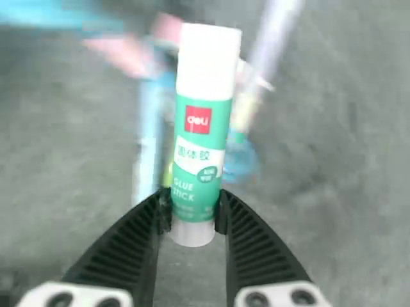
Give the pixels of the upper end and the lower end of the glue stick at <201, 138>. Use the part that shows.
<212, 25> and <190, 246>
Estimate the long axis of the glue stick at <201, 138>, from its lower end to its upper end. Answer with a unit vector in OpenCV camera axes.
(0.10, -0.91, -0.40)
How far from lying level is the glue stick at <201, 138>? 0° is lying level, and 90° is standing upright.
14°
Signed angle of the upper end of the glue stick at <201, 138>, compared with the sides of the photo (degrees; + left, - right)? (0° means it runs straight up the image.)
-6
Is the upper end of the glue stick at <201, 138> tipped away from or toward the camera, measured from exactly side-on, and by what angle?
toward the camera by 24°
